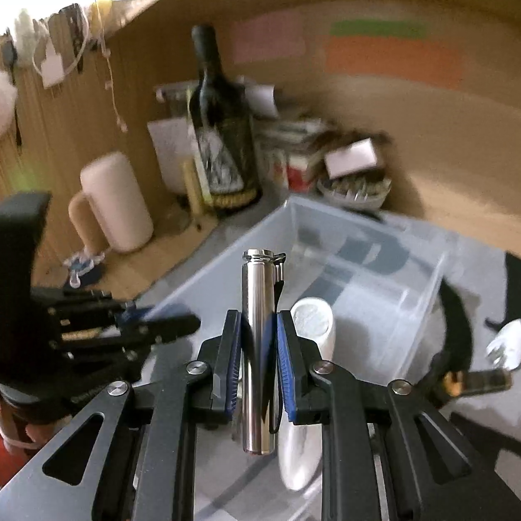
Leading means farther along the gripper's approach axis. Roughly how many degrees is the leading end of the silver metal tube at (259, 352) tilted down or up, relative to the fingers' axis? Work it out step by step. Ends: upper (260, 249); lower (257, 454)
Axis, lower to upper (right, down, forward): (0.01, -0.96, 0.28)
Fingers: (-0.02, -0.27, 0.96)
Result: 58° up
